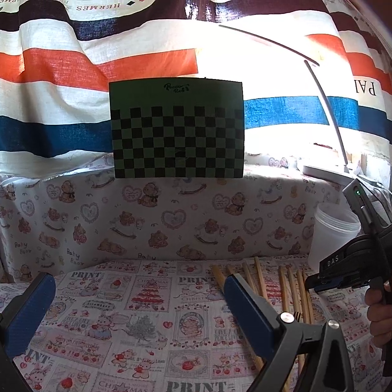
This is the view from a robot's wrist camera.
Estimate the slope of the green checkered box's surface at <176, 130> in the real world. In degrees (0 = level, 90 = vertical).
86 deg
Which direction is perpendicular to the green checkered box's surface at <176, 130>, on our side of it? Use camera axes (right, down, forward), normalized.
(0.13, 0.32, -0.94)
